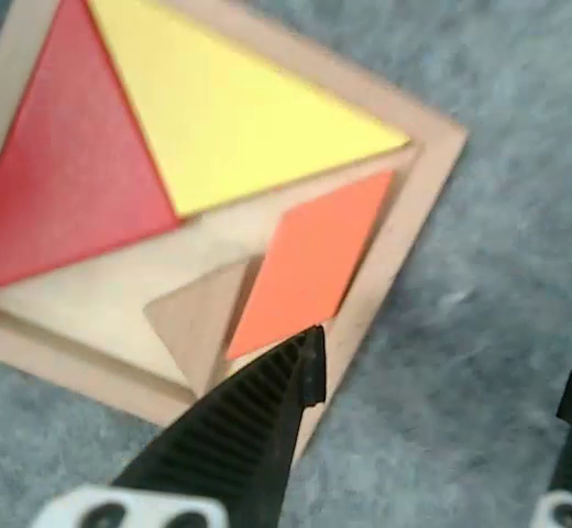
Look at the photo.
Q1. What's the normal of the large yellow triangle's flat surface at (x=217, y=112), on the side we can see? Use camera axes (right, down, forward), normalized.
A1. (-0.05, 0.18, -0.98)

